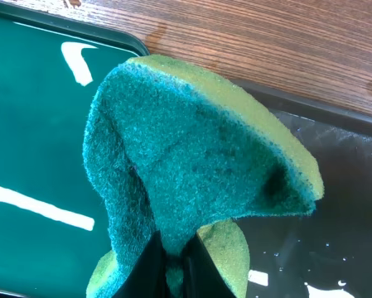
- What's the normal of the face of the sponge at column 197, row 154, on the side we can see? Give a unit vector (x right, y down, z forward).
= [-0.21, 0.30, -0.93]
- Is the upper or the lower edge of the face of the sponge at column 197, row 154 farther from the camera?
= Lower
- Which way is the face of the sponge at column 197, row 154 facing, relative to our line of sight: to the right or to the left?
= Left
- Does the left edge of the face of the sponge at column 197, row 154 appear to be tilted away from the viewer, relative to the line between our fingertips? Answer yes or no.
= Yes
